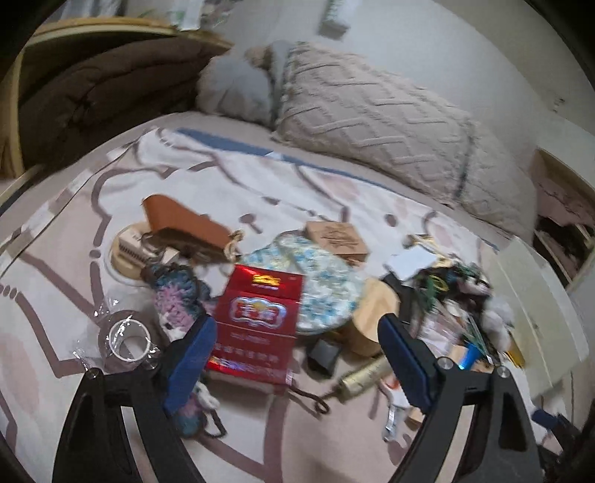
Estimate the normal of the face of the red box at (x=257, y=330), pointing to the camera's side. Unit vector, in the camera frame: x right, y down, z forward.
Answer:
[0.12, -0.80, -0.59]
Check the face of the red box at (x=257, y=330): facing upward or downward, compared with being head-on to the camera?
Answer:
Up
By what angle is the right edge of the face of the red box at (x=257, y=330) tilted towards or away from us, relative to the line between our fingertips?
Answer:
Away by 6°
